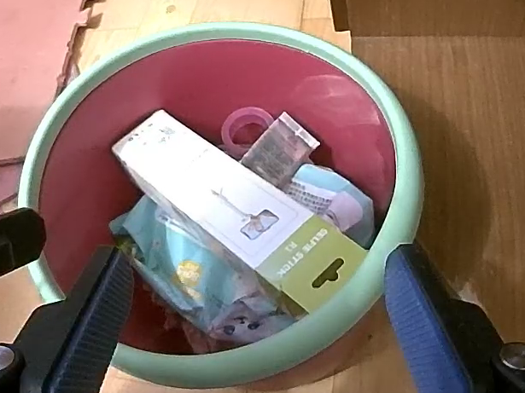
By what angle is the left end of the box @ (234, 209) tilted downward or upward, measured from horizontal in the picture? 37° up.
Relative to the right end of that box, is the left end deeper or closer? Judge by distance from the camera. Deeper.
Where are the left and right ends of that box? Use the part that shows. (128, 126) and (342, 288)
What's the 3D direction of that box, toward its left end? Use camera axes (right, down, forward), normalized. [-0.71, -0.51, 0.48]
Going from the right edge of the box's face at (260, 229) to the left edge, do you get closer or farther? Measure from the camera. Farther.
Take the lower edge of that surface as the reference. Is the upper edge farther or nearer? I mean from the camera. Farther.
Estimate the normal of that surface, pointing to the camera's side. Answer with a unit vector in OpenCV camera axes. [-0.19, -0.53, -0.82]
